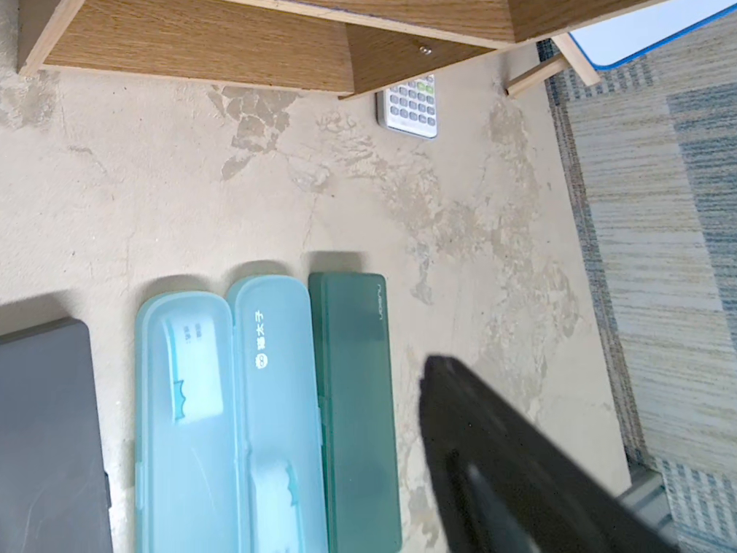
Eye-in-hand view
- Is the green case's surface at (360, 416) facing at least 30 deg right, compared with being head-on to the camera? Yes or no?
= Yes.
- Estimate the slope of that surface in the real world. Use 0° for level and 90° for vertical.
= 1 deg.
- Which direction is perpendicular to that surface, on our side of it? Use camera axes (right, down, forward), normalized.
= x=0.72, y=0.04, z=-0.69
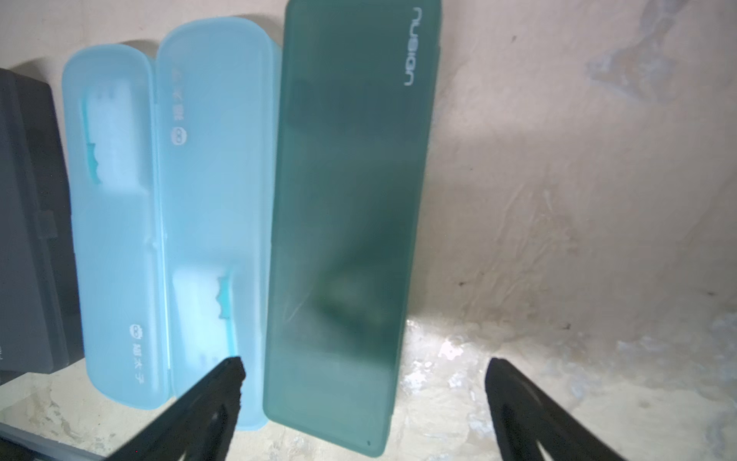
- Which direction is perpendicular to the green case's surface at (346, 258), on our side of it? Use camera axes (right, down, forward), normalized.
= x=-0.25, y=0.09, z=-0.97
